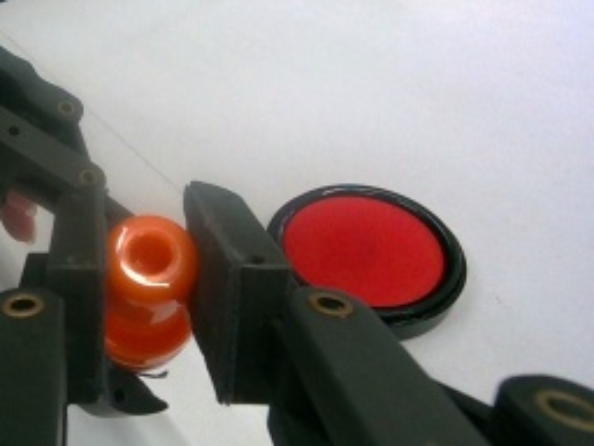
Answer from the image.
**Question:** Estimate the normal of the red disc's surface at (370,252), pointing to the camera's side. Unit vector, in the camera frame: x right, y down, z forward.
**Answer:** [0.07, -0.69, -0.72]

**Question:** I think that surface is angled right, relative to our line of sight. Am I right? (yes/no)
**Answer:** yes

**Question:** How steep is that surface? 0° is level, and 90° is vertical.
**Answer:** 1 degree

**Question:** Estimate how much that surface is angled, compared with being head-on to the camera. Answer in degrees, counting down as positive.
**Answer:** -41

